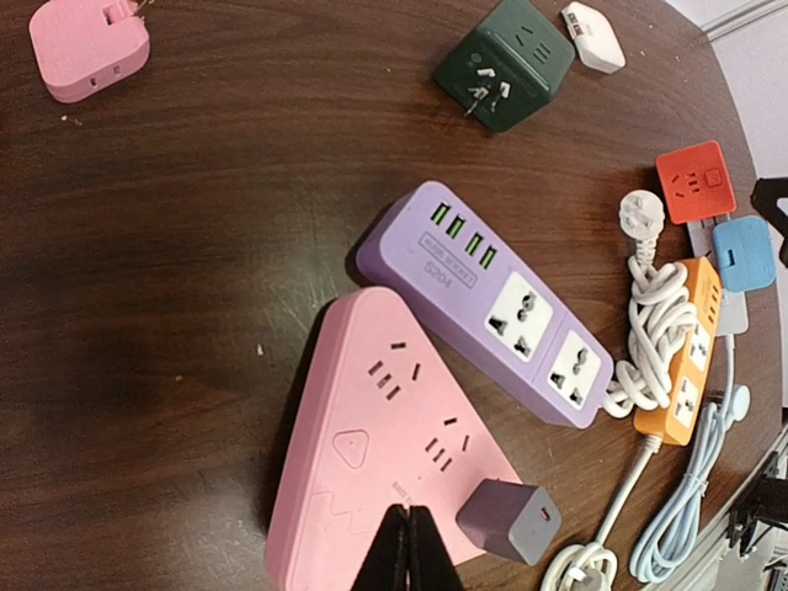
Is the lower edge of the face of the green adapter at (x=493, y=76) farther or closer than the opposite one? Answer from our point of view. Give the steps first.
Normal (right, down, forward): (-0.49, 0.81, -0.32)
Result: Farther
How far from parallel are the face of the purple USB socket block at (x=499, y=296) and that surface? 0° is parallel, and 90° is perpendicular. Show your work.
Normal (right, down, forward): (0.39, -0.10, -0.92)
Other normal: (-0.49, 0.81, -0.32)
Result: 89 degrees
